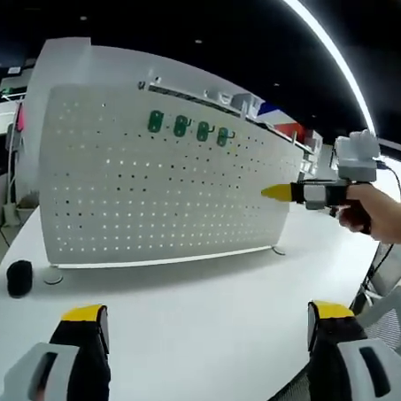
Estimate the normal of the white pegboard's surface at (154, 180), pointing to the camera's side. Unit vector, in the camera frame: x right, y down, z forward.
[0.47, 0.30, -0.83]
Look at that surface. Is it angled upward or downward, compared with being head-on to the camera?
downward
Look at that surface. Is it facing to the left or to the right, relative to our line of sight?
to the right
